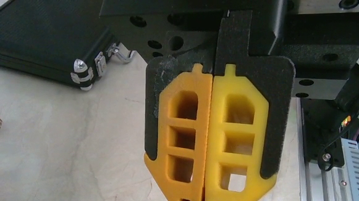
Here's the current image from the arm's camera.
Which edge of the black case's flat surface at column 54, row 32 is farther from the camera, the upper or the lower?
the upper edge

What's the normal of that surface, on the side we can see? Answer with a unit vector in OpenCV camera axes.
[0.09, -0.67, -0.74]

